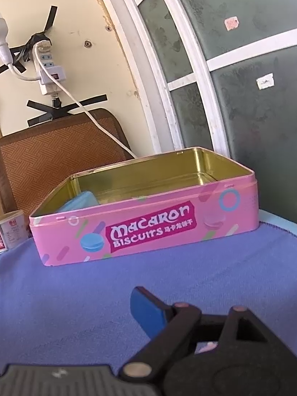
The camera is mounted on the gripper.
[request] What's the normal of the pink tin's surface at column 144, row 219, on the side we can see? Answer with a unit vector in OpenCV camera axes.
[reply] x=0.07, y=0.28, z=-0.96
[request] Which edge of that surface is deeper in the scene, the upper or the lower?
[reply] Lower.
